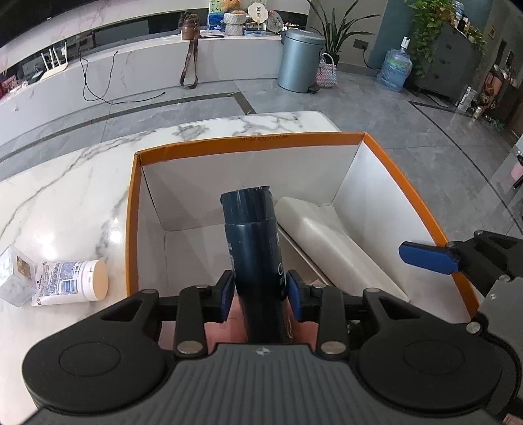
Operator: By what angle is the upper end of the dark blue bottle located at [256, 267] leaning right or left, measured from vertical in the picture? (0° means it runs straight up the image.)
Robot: left by 8 degrees
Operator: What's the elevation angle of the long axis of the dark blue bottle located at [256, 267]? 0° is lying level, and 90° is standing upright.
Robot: 38 degrees
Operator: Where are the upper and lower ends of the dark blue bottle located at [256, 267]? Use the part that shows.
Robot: [246, 188] and [266, 345]
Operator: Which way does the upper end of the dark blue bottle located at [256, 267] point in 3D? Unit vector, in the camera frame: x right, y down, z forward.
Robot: [-0.12, -0.99, -0.05]
